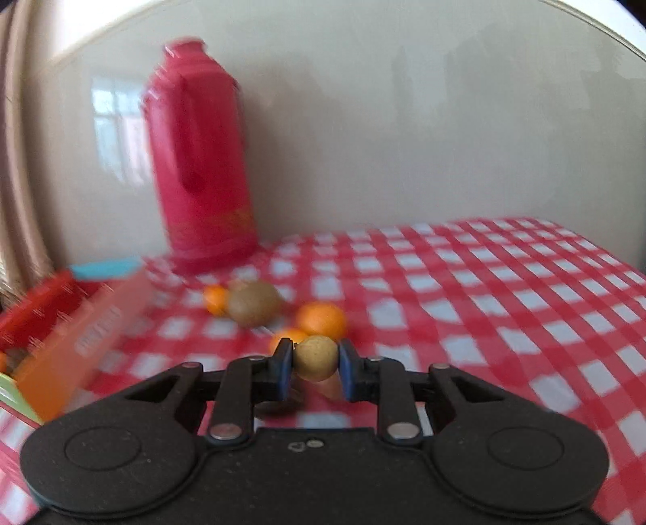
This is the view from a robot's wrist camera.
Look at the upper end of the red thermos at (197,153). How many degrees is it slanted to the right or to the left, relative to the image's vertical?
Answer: to the left by 6 degrees
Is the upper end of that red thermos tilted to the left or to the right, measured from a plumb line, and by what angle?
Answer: to the right by 4 degrees
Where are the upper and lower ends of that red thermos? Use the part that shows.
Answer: (191,37) and (215,270)
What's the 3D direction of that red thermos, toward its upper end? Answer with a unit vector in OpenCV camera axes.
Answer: [-0.05, -0.92, -0.38]
